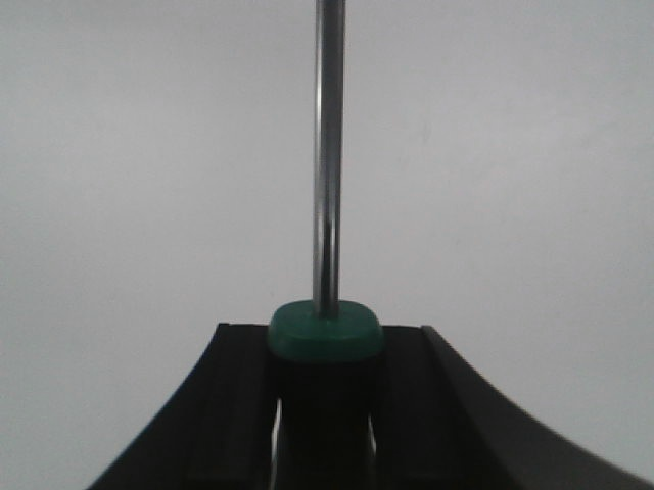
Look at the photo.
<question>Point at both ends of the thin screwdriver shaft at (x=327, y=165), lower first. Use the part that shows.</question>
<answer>(x=325, y=317) and (x=329, y=0)</answer>
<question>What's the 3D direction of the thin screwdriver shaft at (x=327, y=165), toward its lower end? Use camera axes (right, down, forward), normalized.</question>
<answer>(-0.01, 0.99, 0.17)</answer>
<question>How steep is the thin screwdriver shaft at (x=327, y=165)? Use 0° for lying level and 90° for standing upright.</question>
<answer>24 degrees</answer>
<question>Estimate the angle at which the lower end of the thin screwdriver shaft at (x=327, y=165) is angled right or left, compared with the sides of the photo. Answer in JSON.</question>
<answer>{"direction": "left", "degrees": 1}</answer>
